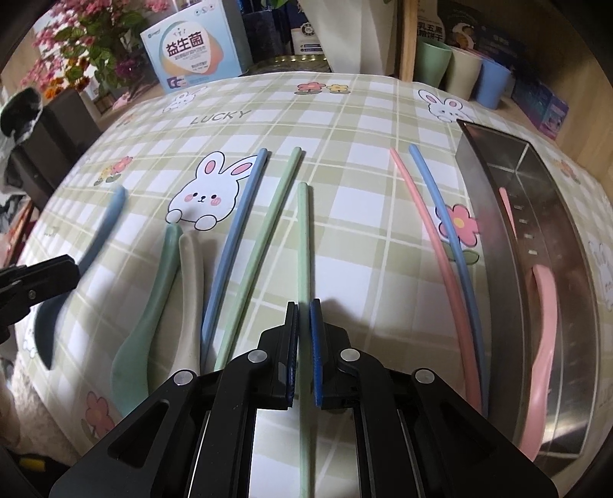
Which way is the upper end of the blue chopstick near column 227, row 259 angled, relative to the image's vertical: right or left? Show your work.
Ends: upper column 266, row 149; lower column 199, row 372
Result: Right

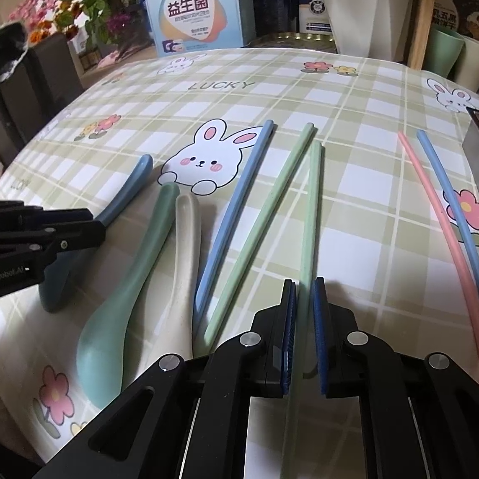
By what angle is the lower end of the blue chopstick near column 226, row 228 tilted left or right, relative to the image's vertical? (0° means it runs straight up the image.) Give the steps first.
Ends: lower column 190, row 339; upper column 272, row 120
Result: Left by 21°

